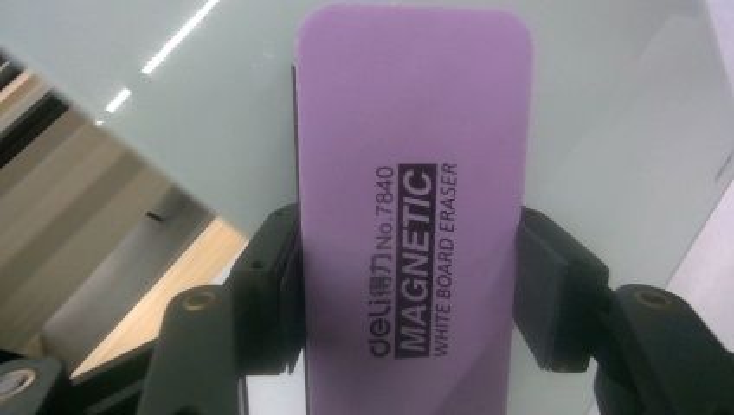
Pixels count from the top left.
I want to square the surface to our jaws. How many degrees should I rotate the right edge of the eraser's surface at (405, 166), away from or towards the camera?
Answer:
turn it towards the camera by 3°
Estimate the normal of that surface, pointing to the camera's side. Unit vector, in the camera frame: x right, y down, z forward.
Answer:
(0.05, 0.17, -0.98)
